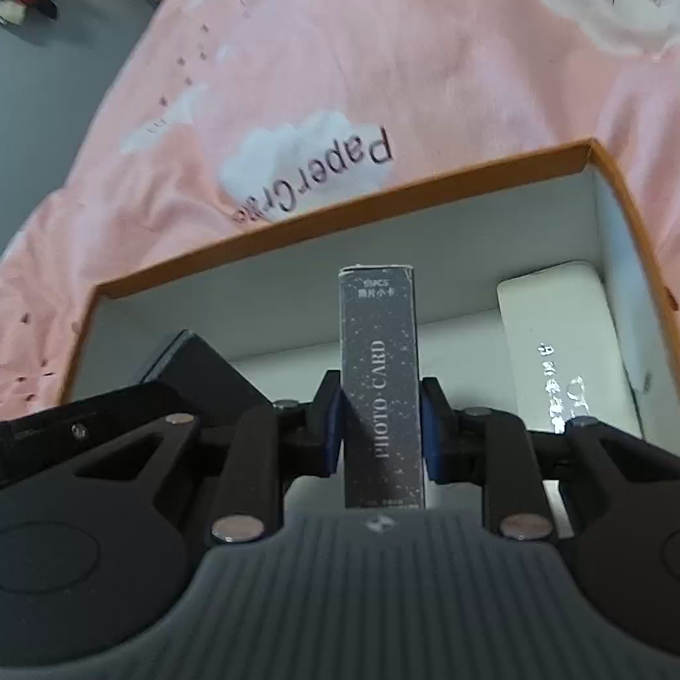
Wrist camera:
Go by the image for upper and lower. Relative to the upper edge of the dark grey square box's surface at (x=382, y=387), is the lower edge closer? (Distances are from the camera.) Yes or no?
Yes.
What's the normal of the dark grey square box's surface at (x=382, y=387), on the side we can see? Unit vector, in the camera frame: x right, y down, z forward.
(-0.09, -0.30, -0.95)
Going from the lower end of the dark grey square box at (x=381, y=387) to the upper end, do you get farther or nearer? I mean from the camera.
Farther.
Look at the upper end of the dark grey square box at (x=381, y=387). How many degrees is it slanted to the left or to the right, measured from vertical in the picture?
Left by 3 deg.
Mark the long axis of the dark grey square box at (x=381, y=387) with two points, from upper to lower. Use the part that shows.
(x=376, y=265) and (x=387, y=509)
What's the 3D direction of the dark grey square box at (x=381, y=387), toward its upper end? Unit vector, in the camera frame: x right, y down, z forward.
(-0.01, -0.95, 0.30)
